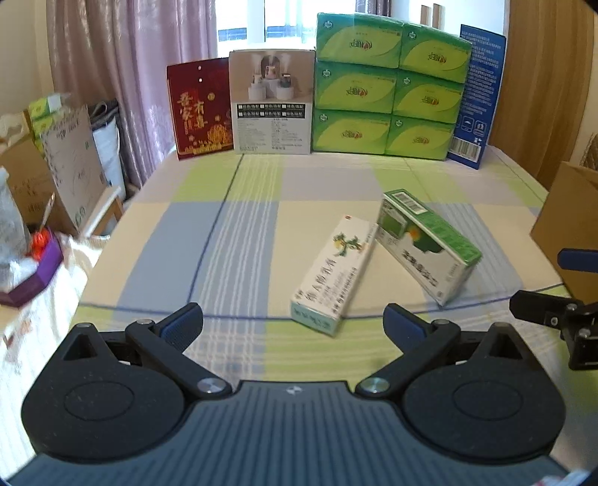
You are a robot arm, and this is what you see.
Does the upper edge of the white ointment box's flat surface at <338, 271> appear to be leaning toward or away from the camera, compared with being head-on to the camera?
Away.
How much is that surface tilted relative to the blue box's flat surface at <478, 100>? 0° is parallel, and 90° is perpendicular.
90 degrees.
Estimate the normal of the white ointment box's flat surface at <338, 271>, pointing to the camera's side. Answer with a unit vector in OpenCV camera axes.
x=0.04, y=-0.73, z=-0.68
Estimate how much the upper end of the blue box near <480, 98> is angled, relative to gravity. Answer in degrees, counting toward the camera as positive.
-1
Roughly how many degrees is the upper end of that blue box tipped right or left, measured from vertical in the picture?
Right by 9 degrees.
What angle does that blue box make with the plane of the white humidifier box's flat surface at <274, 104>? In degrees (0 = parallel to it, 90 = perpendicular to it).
1 degree.
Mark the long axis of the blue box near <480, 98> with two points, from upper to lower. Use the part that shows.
<487, 30> and <465, 165>
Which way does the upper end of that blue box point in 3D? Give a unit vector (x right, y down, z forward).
x=-0.01, y=-0.76, z=-0.65
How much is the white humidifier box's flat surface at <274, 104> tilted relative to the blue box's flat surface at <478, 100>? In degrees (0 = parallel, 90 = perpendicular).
35 degrees.
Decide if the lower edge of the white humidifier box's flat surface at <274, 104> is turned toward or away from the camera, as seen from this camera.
Away.
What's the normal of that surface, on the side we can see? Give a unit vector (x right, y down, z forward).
x=0.01, y=0.67, z=-0.74
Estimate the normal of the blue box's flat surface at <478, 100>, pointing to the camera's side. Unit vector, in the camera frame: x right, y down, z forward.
x=-0.56, y=0.54, z=-0.62
